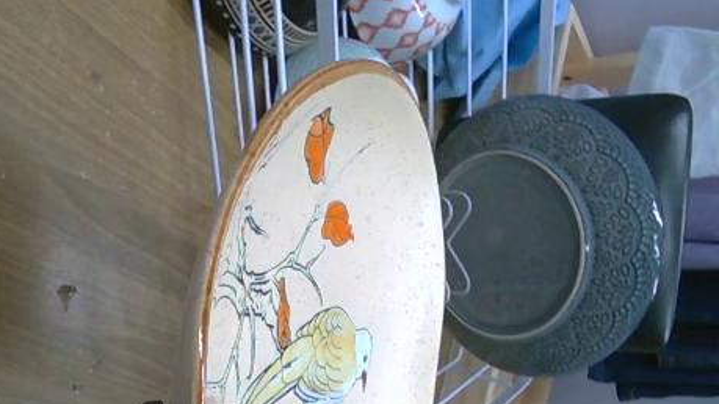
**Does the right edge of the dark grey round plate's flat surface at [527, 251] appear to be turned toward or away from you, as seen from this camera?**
Toward

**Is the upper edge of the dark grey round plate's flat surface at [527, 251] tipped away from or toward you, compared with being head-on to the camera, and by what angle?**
9 deg toward

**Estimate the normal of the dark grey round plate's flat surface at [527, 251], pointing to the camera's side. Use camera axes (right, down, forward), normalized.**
x=-0.73, y=0.10, z=-0.68

